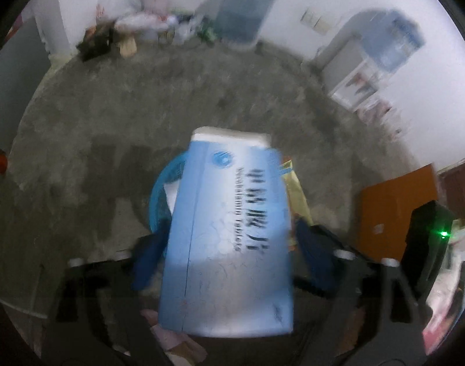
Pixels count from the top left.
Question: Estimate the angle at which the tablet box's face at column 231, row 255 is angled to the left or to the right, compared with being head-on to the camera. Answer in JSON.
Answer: {"direction": "right", "degrees": 3}

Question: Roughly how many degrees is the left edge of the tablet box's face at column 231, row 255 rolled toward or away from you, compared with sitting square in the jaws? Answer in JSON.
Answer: {"direction": "toward", "degrees": 3}

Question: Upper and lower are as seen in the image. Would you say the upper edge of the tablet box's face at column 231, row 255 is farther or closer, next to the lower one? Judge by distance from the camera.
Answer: farther

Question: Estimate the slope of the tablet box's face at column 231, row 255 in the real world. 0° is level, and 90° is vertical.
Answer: 23 degrees

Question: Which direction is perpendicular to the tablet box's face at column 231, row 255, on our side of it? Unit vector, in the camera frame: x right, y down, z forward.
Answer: (0.06, -0.55, -0.83)

